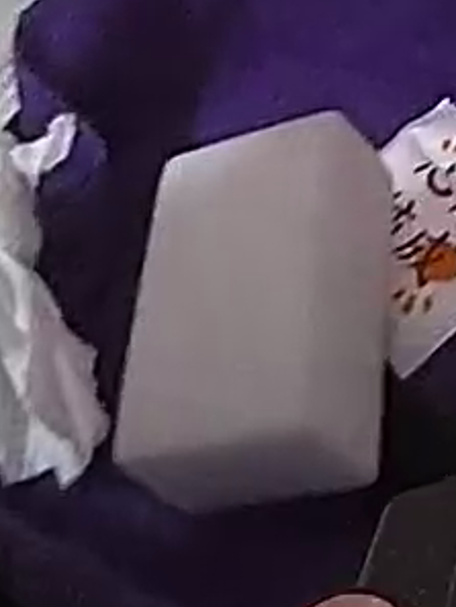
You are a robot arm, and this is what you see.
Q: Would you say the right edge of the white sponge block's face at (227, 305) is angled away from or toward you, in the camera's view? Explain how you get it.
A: Normal (right, down, forward): x=-0.53, y=-0.45, z=-0.72
Result: toward me
